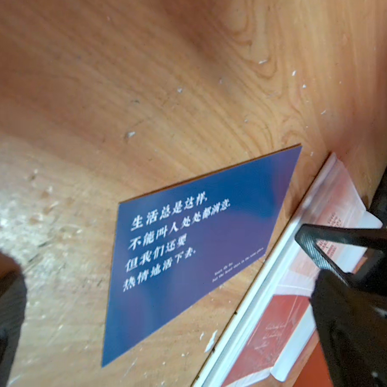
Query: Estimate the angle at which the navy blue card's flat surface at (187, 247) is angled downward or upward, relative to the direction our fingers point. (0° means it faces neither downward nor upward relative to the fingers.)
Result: down by 1 degree
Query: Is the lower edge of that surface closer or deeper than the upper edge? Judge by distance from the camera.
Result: deeper
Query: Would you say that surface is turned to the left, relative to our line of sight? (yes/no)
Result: no
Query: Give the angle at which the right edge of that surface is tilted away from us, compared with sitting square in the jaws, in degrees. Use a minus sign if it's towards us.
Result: 38
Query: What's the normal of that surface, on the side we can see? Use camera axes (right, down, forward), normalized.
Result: x=0.67, y=0.51, z=-0.54
